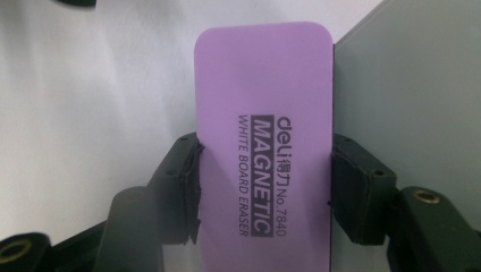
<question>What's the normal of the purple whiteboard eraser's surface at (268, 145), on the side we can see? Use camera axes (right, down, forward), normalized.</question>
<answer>[-0.10, 0.06, -0.99]</answer>
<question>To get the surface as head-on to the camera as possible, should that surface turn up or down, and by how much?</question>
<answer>turn it 6 deg up</answer>
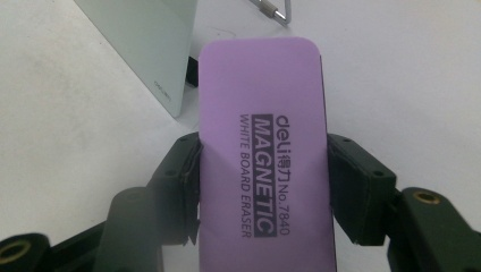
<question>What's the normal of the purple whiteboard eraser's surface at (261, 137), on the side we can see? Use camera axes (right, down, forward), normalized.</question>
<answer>[-0.05, -0.09, -0.99]</answer>
